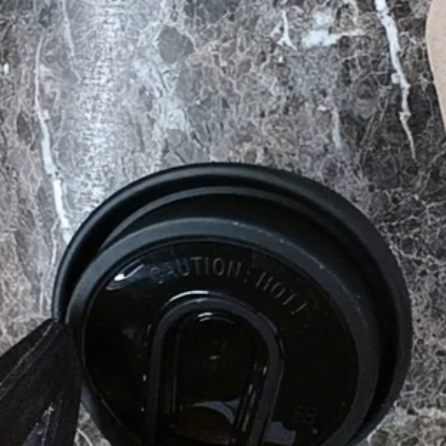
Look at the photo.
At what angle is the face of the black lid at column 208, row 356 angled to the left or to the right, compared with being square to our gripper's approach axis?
3 deg left
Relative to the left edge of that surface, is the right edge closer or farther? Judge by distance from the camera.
closer
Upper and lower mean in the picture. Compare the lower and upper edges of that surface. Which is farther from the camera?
lower
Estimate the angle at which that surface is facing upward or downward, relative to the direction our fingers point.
24 deg up
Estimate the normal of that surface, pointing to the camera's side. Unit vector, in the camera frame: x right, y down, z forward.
x=-0.15, y=0.27, z=-0.95
